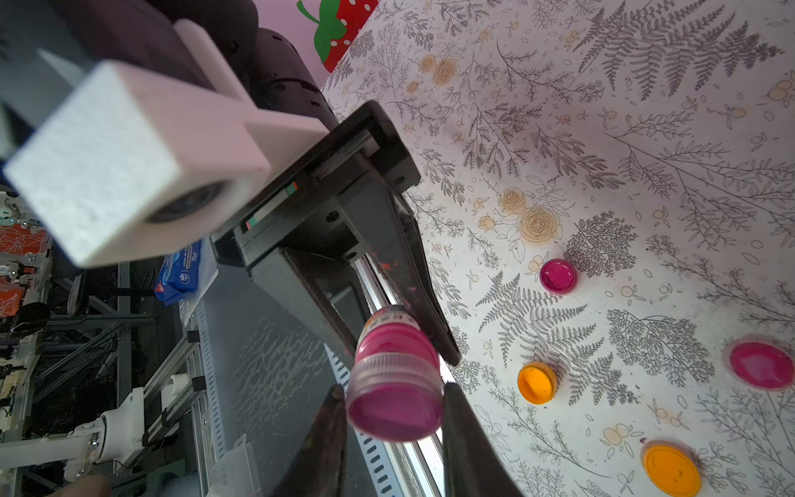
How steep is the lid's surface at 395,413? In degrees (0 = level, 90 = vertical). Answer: 42°.
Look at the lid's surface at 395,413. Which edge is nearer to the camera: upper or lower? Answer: Upper.
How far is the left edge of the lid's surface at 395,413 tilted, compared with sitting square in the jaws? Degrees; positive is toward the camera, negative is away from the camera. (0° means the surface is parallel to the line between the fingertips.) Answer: -1
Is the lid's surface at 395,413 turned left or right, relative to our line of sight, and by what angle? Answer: Left by 1°.
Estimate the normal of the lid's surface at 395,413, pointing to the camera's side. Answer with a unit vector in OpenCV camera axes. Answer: x=-0.01, y=0.37, z=-0.93
